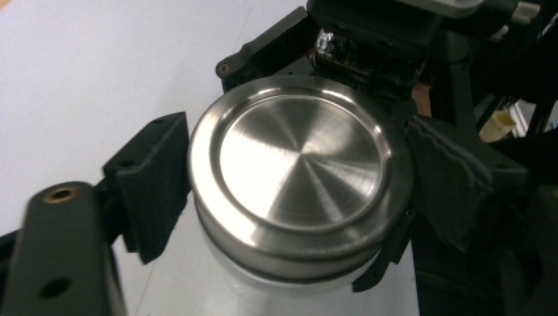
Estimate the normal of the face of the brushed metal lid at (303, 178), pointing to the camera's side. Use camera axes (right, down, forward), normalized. [0.03, -0.51, -0.86]
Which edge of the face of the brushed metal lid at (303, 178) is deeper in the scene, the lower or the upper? upper
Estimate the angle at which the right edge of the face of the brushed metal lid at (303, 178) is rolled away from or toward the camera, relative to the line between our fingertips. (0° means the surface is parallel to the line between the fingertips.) 2° away
